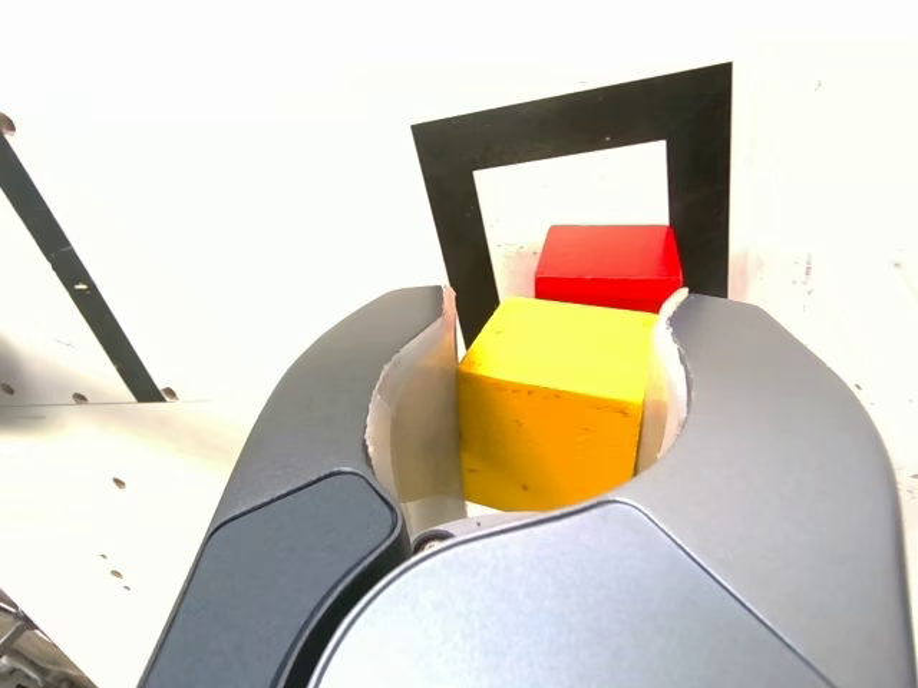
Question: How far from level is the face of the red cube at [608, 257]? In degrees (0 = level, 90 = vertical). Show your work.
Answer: Normal (right, down, forward): [-0.13, -0.85, -0.52]
Up: [-0.23, 0.53, -0.82]
Result: 90 degrees

